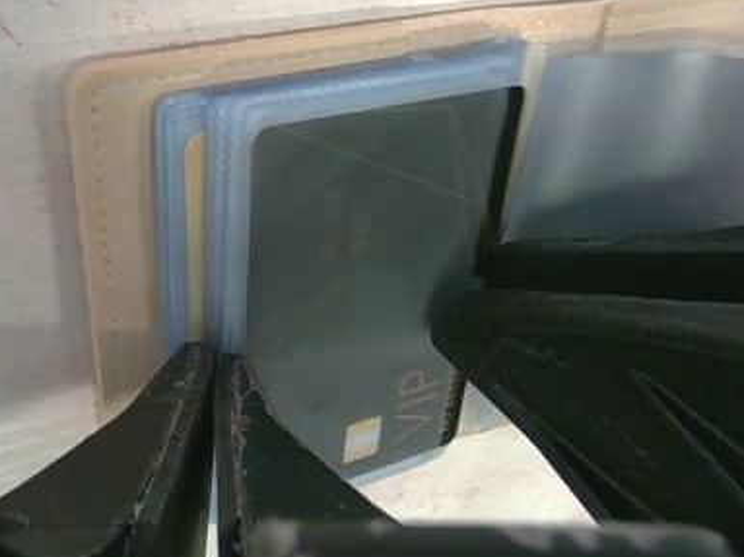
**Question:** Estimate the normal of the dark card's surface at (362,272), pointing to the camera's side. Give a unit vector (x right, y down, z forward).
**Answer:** x=0.51, y=0.45, z=-0.73

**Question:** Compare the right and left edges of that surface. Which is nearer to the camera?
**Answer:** Left

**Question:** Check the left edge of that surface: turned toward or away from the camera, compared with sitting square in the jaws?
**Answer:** Toward

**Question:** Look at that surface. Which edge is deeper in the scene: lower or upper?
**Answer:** Lower

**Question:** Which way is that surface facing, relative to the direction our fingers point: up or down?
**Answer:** Up

